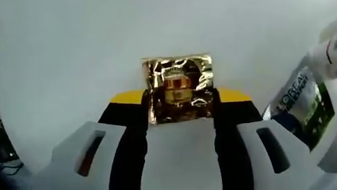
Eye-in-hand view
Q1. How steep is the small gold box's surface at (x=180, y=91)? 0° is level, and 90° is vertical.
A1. 1 degree

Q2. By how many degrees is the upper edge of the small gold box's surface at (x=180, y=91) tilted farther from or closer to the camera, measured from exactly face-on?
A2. closer to the camera by 5 degrees

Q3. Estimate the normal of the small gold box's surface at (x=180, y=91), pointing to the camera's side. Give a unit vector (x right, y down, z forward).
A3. x=-0.04, y=0.11, z=-0.99

